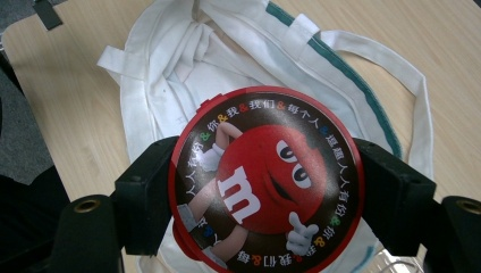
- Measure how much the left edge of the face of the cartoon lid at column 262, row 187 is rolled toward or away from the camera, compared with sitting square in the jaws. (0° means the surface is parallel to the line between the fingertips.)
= 0 deg
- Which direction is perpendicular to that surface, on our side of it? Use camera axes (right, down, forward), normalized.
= [0.01, -0.07, -1.00]
